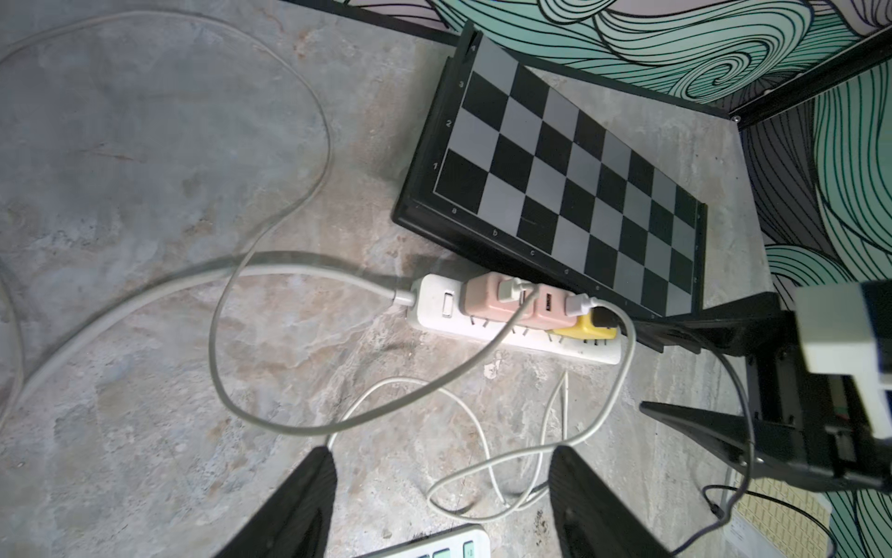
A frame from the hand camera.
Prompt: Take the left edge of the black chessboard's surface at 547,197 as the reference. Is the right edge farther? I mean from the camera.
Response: yes

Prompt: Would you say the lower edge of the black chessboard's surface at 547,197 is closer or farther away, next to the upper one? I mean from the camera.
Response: closer

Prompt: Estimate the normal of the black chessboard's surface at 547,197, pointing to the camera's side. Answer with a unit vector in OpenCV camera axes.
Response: x=0.41, y=-0.17, z=-0.90

